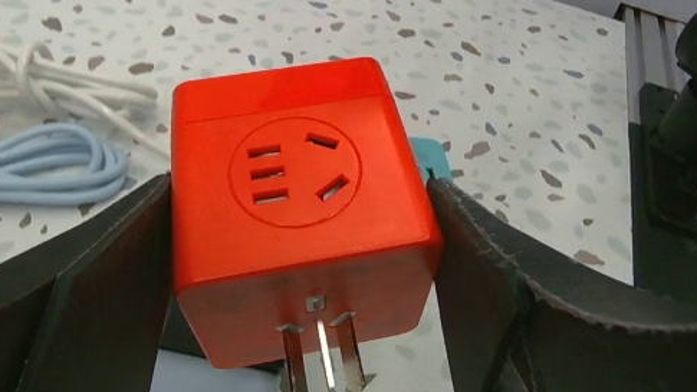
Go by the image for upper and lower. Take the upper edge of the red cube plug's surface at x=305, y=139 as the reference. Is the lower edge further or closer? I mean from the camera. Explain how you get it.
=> Normal (right, down, forward): x=0.01, y=-0.51, z=-0.86
Result: closer
